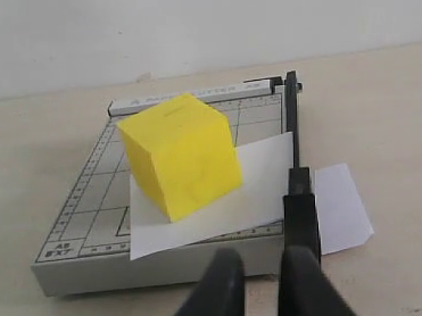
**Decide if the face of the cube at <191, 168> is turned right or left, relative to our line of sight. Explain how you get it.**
Normal (right, down, forward): (0.48, 0.38, -0.79)
Result: right

